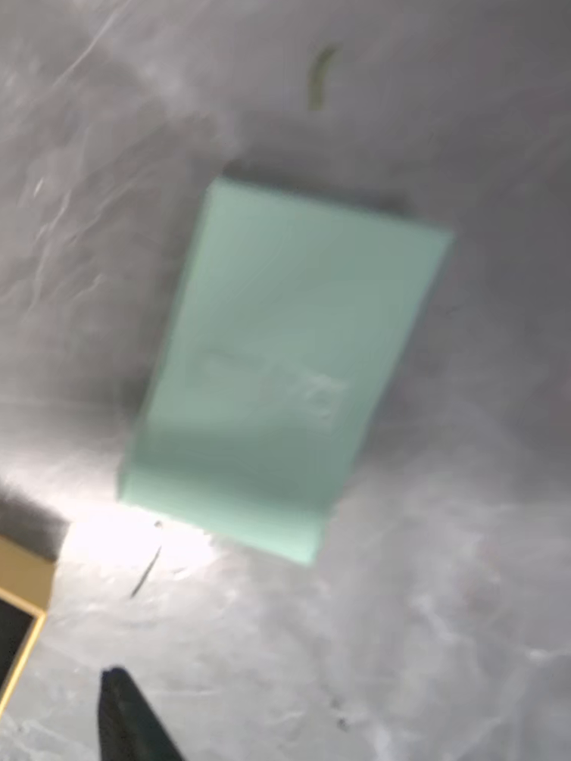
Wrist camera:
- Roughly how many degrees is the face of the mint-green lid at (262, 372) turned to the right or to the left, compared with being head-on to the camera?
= to the right by 14 deg
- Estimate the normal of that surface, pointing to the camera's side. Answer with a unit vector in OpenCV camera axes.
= (0.27, 0.14, -0.95)
